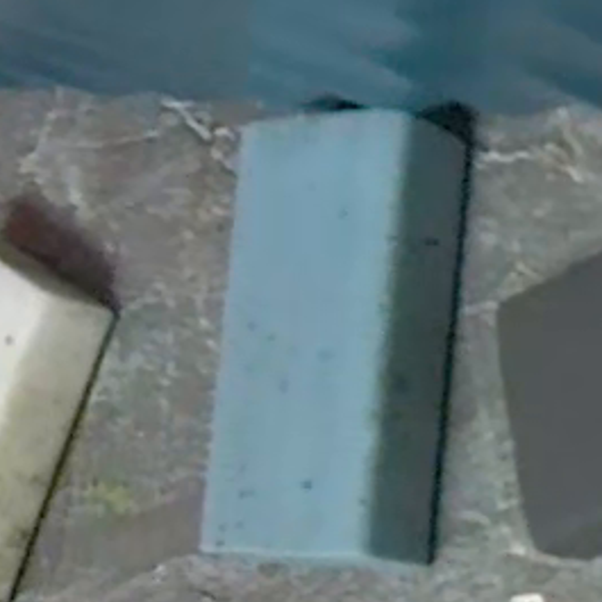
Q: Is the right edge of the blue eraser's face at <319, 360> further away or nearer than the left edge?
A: nearer
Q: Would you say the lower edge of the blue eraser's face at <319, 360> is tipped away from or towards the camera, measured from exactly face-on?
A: towards
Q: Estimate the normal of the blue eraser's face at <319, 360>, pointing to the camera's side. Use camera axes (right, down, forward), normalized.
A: [-0.76, -0.23, -0.60]
